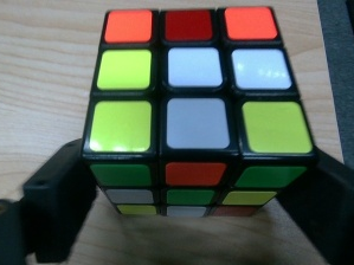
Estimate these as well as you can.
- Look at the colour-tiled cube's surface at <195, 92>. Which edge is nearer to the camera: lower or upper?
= lower
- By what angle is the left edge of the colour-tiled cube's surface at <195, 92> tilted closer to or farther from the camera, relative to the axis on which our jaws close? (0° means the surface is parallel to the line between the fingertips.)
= farther by 1 deg
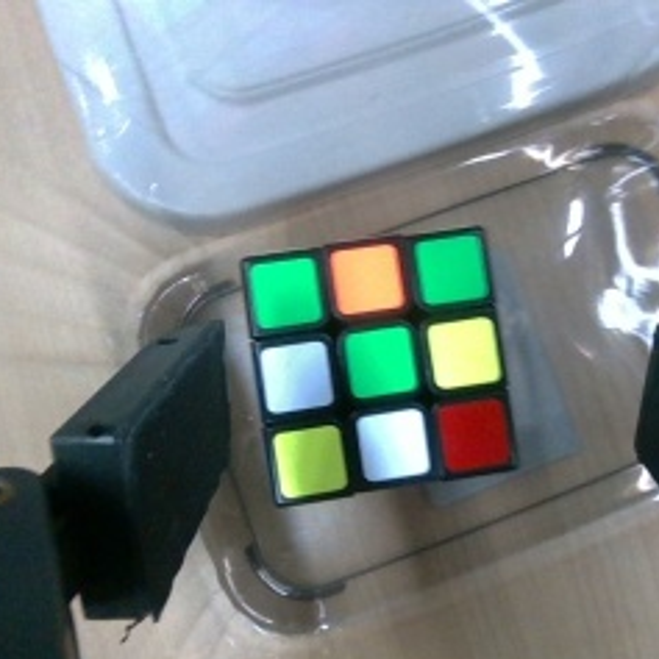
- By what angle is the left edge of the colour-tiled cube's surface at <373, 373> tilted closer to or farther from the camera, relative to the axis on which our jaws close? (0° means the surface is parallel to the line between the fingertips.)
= closer by 1 deg
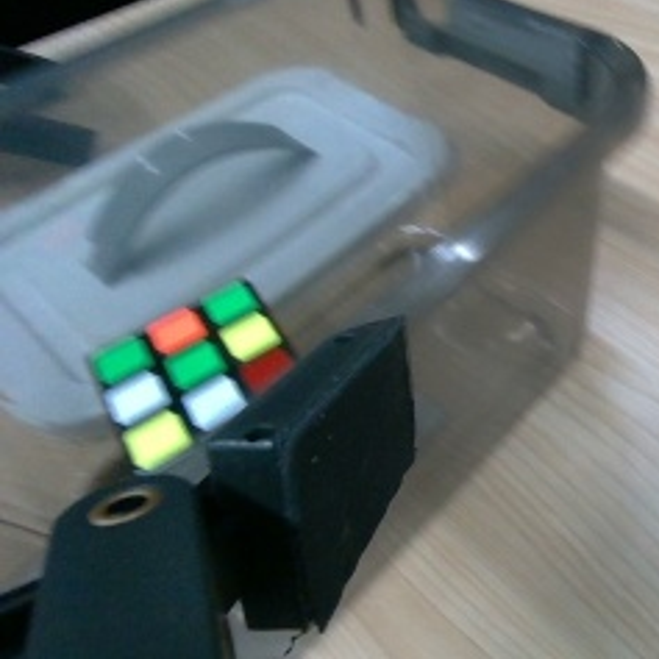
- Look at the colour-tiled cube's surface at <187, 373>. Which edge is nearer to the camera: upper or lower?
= lower
